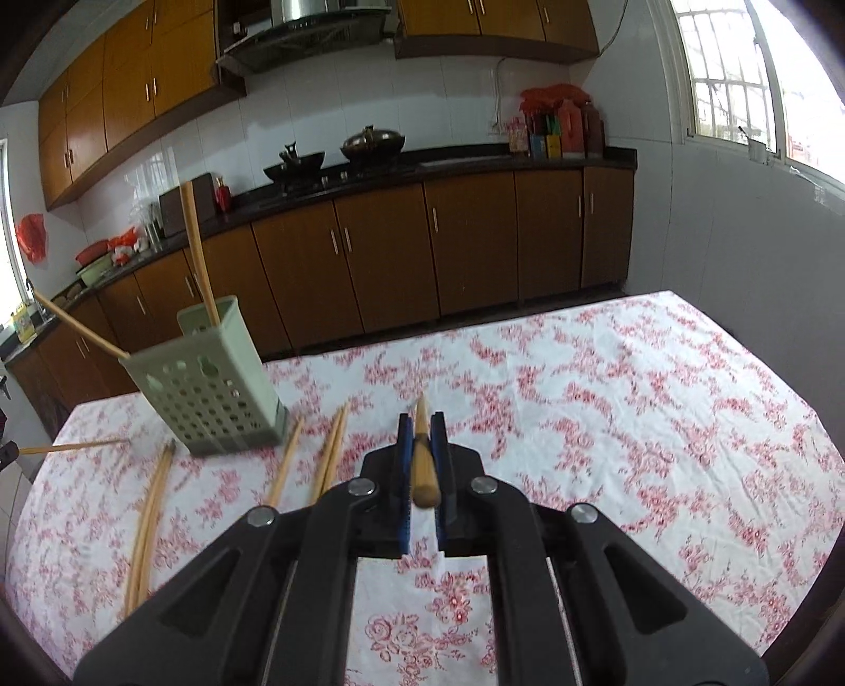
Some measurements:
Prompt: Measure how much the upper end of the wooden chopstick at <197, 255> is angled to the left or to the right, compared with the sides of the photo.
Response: To the left by 12°.

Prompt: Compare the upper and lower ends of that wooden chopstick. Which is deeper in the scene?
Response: The lower end.

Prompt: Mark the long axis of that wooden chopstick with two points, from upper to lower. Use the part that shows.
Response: <185, 181> and <216, 327>

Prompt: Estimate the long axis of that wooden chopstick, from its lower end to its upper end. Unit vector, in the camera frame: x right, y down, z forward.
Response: x=0.27, y=-0.60, z=-0.75

